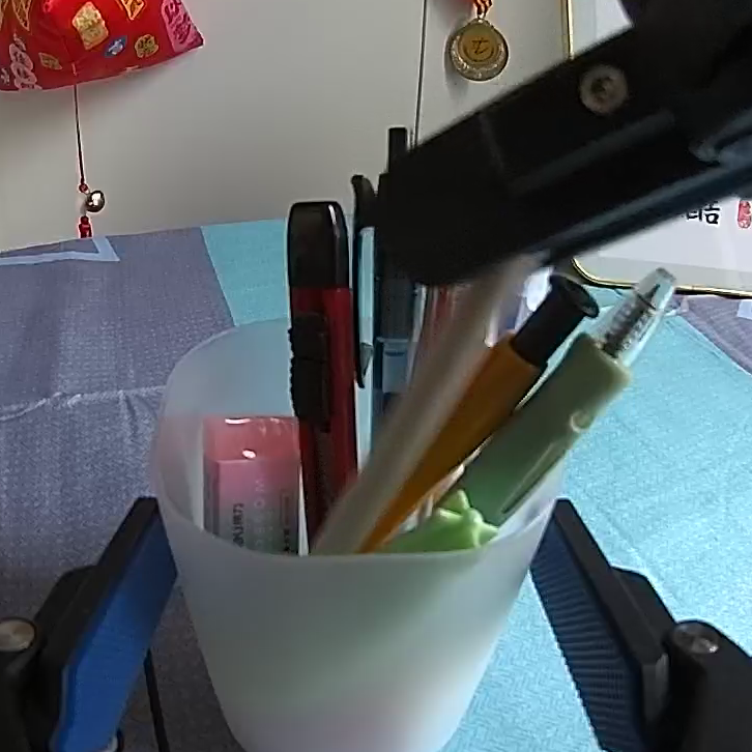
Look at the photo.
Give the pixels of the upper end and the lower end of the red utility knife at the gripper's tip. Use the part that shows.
321,202 and 328,540
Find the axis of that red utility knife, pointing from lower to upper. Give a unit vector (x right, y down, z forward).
x=-0.01, y=-1.00, z=-0.09
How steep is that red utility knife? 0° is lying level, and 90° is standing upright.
60°.
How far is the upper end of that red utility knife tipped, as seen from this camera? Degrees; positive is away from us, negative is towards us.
-5
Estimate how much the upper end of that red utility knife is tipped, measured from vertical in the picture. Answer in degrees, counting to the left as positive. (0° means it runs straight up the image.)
1
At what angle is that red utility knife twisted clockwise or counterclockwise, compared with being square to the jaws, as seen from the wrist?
Counterclockwise by 1°.
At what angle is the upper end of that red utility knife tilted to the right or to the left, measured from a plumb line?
To the left by 3°.
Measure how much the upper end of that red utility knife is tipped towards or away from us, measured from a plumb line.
Away from us by 30°.
